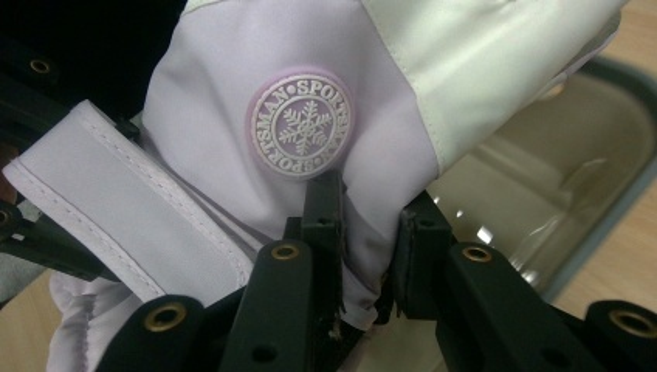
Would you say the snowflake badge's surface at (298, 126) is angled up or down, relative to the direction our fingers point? down
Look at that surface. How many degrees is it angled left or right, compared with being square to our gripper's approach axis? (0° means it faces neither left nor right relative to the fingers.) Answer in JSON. {"direction": "right", "degrees": 10}
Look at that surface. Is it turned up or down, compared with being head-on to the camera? down
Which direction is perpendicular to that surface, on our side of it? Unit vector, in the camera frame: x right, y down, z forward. [0.18, 0.43, -0.88]
